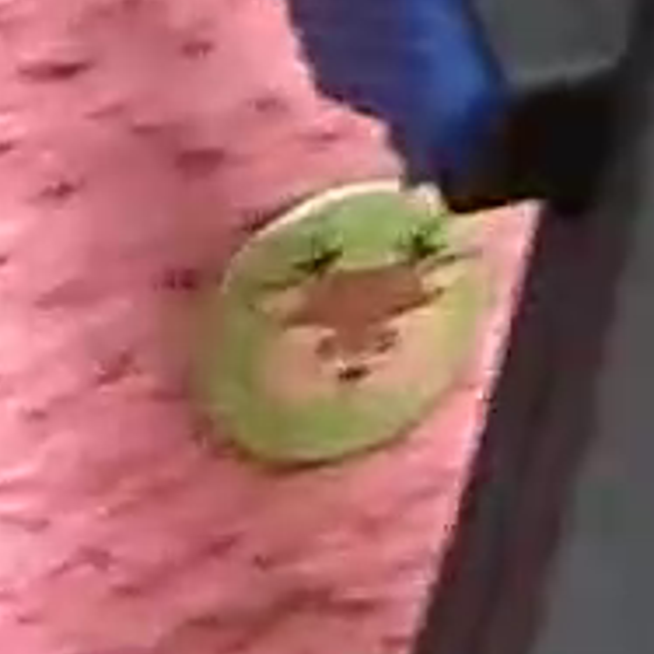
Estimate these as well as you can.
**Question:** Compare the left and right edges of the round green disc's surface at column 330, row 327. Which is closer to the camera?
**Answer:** left

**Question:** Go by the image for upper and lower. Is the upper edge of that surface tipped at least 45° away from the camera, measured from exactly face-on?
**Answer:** no

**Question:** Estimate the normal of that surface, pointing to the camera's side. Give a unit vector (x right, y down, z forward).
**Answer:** (0.49, 0.34, -0.80)

